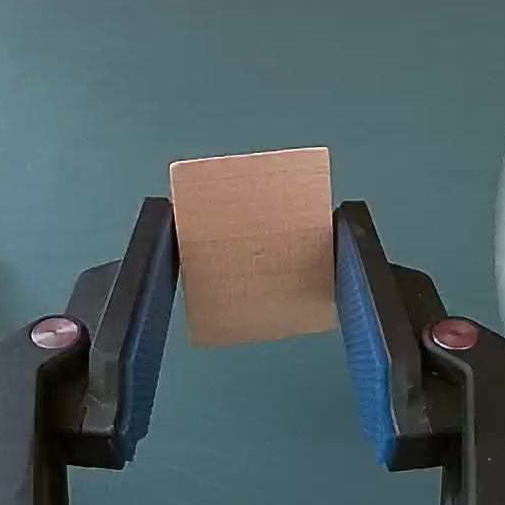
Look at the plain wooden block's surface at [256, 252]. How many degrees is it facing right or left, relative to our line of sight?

4 degrees right

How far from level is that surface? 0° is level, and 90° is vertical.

50 degrees

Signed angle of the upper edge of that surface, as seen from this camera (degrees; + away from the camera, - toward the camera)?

-19

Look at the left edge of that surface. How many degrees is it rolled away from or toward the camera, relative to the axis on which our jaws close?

3 degrees toward

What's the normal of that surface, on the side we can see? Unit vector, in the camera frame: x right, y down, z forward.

[0.05, 0.33, -0.94]

